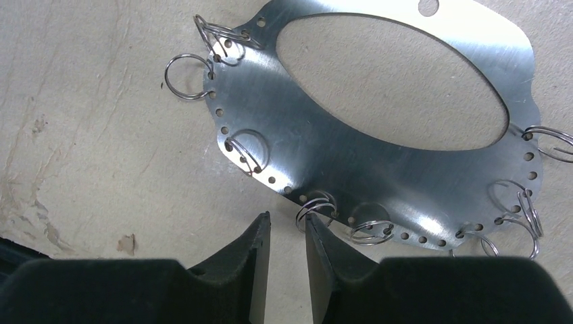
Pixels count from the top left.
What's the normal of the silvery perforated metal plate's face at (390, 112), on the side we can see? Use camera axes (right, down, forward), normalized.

[-0.18, 0.24, -0.96]

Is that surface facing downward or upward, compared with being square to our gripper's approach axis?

Up

